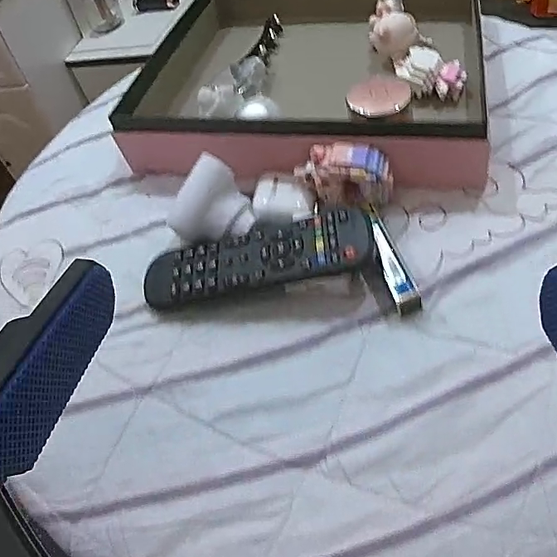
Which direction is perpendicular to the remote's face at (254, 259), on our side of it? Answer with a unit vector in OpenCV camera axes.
x=-0.37, y=-0.47, z=-0.80

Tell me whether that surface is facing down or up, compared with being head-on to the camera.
Up.

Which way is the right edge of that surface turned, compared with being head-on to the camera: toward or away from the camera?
Toward the camera.

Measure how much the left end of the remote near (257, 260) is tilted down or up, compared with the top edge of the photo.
Down by 14°.

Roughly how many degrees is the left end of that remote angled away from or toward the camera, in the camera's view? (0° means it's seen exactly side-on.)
Away from the camera by 20°.

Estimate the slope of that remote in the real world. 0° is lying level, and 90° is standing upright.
9°.

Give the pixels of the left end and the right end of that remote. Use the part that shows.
(142, 285) and (372, 230)

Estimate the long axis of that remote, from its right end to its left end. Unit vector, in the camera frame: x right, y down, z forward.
x=-0.93, y=0.23, z=0.30

